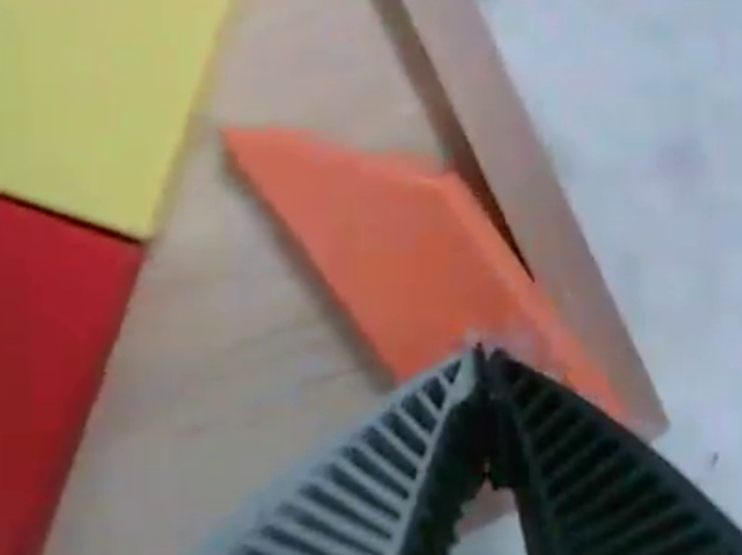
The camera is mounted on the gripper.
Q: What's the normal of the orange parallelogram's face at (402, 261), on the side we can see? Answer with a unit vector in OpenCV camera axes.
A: x=-0.11, y=0.22, z=-0.97
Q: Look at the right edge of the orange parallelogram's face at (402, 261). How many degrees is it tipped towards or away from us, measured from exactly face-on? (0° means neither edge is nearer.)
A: towards us by 4 degrees
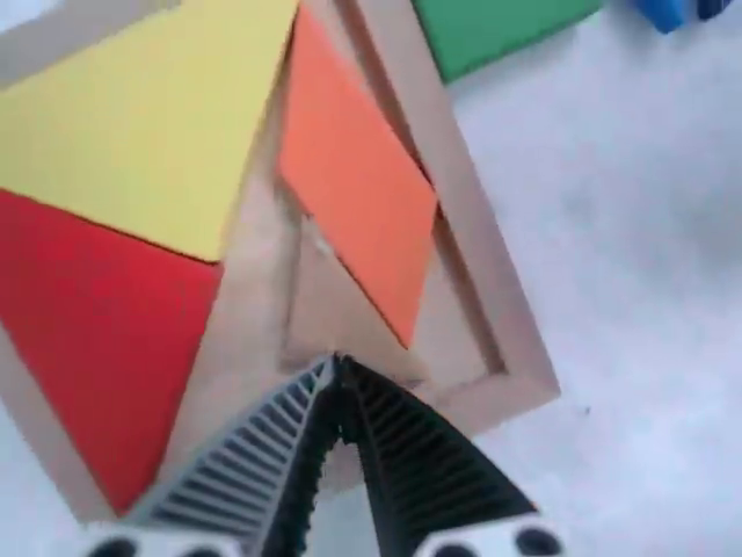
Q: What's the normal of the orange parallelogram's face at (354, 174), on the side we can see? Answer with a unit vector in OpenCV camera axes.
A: x=0.08, y=0.27, z=-0.96
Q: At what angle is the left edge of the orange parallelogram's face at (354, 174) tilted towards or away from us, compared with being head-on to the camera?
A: towards us by 3 degrees
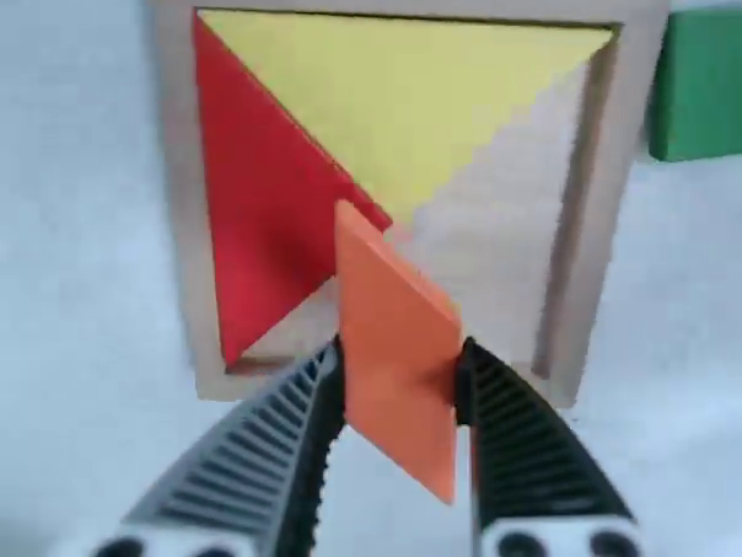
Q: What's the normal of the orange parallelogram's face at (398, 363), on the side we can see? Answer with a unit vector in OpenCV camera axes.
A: x=-0.07, y=0.44, z=-0.90
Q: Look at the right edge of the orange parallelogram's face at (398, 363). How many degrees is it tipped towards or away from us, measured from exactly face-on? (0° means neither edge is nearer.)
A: towards us by 2 degrees
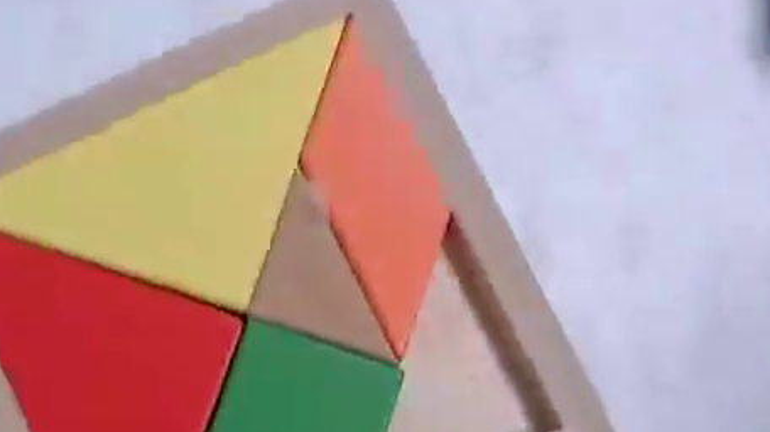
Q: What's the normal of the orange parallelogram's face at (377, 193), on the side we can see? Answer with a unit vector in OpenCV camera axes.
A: x=0.18, y=-0.28, z=-0.94
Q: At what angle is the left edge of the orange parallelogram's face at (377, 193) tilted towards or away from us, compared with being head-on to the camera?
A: towards us by 11 degrees
